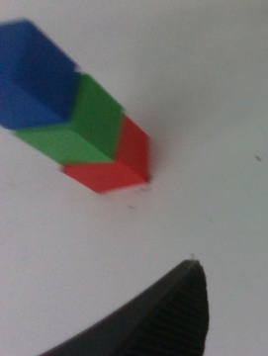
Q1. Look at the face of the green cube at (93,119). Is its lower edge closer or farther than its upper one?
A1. Closer

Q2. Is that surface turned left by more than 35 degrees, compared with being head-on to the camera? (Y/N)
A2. N

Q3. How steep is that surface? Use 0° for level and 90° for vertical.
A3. 86 degrees

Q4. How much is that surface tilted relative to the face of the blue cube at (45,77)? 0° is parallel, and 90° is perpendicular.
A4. 1 degree

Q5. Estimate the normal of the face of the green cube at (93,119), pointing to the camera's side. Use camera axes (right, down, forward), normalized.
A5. x=0.83, y=-0.11, z=-0.54

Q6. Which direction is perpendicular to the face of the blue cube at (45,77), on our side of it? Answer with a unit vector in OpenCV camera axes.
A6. x=0.83, y=-0.14, z=-0.54

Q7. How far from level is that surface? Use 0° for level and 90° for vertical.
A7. 86 degrees

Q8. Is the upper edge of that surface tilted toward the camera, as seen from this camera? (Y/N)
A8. N

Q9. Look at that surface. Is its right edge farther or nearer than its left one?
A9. Farther

